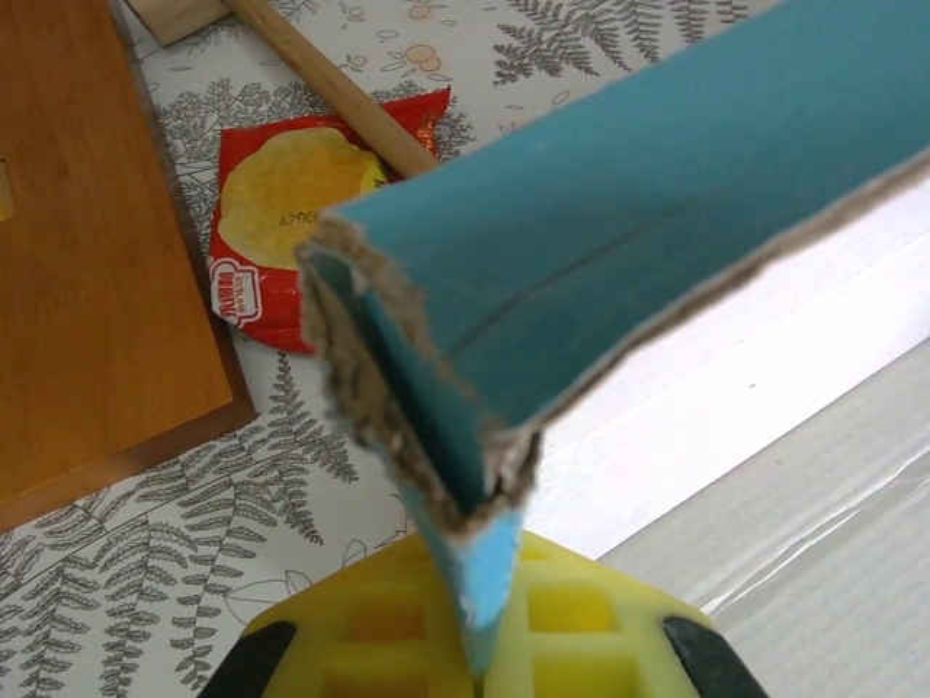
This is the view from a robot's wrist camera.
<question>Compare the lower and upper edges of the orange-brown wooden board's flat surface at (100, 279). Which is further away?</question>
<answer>upper</answer>
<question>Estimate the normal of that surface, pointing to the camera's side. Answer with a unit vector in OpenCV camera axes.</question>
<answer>x=-0.04, y=-0.38, z=-0.92</answer>
